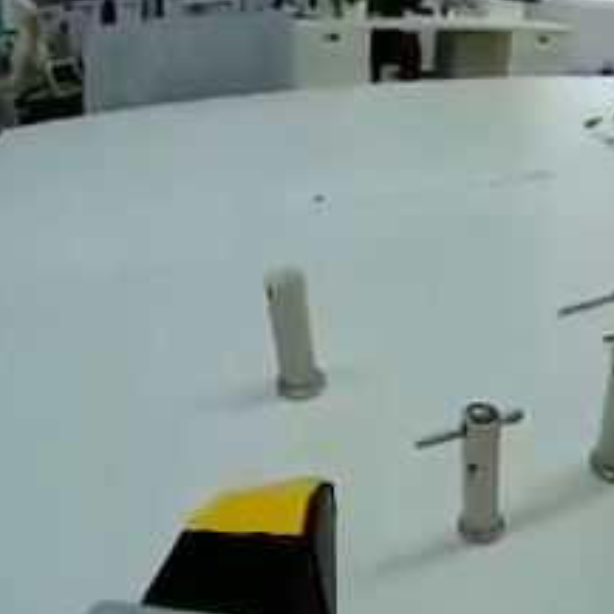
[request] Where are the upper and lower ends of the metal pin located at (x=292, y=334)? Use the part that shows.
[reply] (x=283, y=269) and (x=303, y=400)
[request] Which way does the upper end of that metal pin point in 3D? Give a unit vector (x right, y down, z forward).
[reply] (-0.10, -0.87, -0.49)
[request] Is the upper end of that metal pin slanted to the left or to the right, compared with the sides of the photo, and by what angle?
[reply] 9° to the left.
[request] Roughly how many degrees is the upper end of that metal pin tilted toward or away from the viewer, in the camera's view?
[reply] 32° toward the viewer.
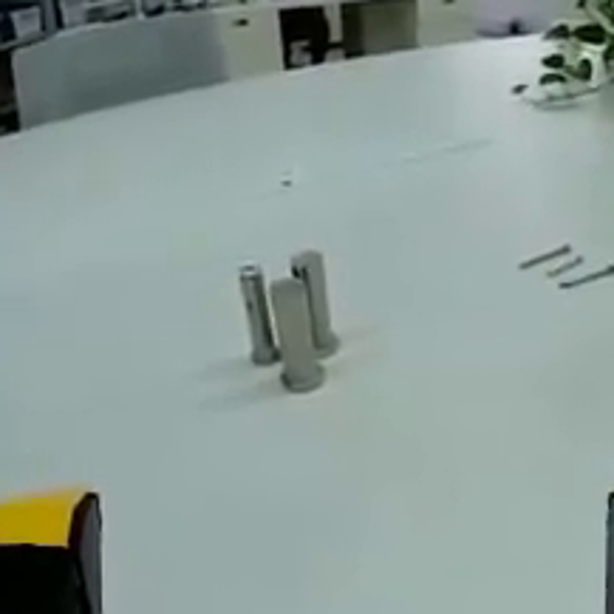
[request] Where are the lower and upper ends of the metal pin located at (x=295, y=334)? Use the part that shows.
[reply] (x=305, y=391) and (x=285, y=277)
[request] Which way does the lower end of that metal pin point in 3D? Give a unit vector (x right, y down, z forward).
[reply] (0.14, 0.84, 0.52)
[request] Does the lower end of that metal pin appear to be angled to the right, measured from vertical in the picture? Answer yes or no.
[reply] Yes.
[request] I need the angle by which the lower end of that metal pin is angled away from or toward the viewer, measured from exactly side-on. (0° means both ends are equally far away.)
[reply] 34° away from the viewer.
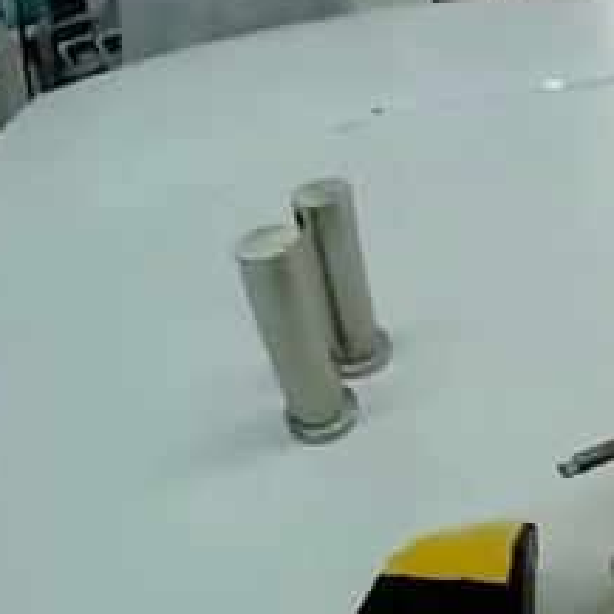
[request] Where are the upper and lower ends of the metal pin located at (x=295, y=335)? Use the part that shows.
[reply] (x=270, y=226) and (x=327, y=441)
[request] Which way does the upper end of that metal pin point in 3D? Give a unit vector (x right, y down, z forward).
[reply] (-0.20, -0.83, -0.52)
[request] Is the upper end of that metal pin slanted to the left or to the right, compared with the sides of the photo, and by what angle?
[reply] 15° to the left.
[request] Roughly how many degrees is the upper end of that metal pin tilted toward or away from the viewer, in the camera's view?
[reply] 35° toward the viewer.
